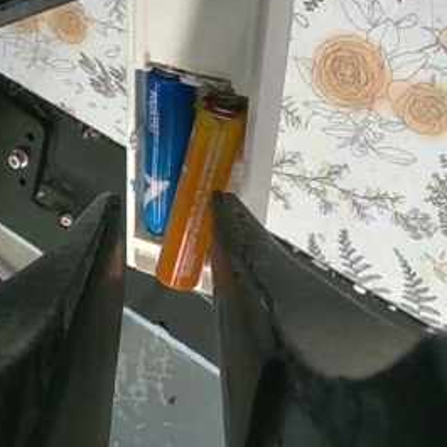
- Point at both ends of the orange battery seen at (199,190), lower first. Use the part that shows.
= (172,288) and (226,95)
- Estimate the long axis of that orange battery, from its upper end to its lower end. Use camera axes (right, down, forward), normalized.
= x=-0.25, y=0.79, z=0.56
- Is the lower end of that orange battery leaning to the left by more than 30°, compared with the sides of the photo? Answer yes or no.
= No.
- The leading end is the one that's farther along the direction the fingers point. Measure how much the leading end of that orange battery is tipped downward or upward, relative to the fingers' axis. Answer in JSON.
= {"direction": "up", "degrees": 68}
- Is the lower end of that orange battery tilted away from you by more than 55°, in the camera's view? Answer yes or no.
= No.
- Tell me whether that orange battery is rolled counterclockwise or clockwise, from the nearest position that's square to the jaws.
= CW.
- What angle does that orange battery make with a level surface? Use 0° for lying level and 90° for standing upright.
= 4°.
